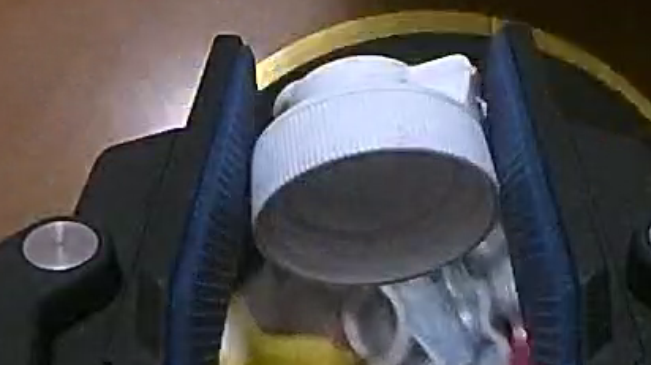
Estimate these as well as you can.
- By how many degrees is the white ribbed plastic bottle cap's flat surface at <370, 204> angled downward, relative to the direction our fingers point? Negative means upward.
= 18
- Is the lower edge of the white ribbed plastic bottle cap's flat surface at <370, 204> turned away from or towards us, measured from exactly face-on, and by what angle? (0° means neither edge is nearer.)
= 56° away from us.
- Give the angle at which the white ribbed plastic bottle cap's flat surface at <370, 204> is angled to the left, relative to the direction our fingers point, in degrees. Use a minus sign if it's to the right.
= -4
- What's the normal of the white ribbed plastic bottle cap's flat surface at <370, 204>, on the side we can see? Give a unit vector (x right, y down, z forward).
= x=0.04, y=0.82, z=-0.57
